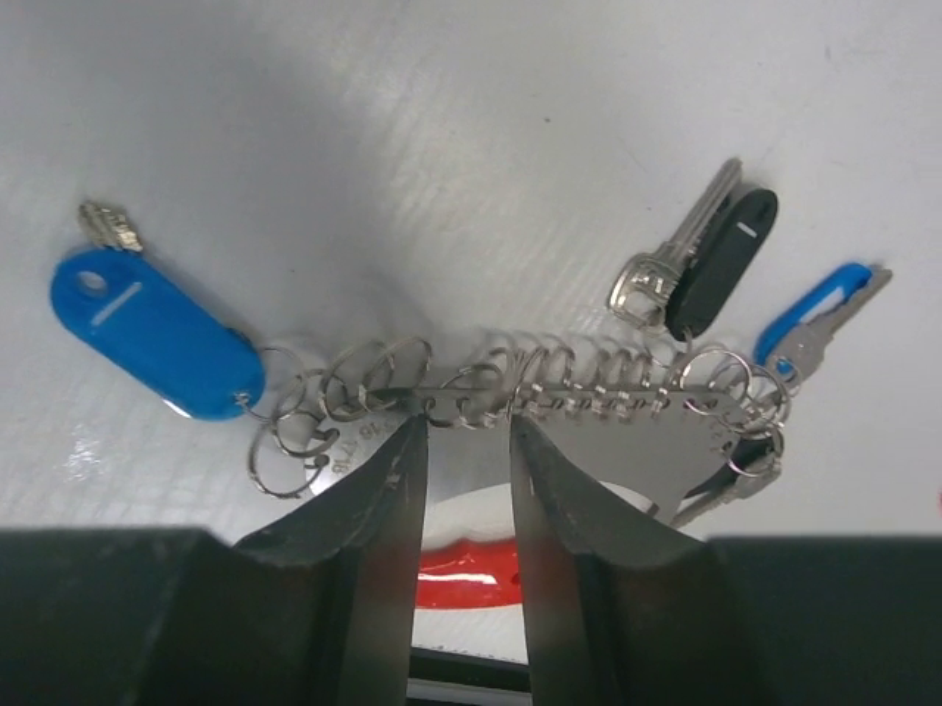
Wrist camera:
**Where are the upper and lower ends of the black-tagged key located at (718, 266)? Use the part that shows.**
(767, 189) and (673, 337)

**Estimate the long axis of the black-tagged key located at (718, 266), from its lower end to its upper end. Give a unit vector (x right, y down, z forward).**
(0.44, -0.85, -0.31)

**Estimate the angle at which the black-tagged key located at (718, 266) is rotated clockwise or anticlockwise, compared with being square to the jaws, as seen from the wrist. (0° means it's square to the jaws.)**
30 degrees clockwise.

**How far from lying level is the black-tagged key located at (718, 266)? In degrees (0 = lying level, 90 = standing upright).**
1 degree.

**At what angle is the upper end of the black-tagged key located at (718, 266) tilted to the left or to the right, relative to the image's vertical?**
32 degrees to the right.

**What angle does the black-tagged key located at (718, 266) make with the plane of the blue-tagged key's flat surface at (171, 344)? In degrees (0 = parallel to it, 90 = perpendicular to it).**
4 degrees.

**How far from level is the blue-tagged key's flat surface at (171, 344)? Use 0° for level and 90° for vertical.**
3 degrees.

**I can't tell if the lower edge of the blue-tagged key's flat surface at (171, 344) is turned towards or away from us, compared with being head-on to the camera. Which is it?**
Away from us.

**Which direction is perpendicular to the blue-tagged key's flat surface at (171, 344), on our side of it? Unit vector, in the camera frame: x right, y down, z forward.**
(0.36, 0.40, -0.85)

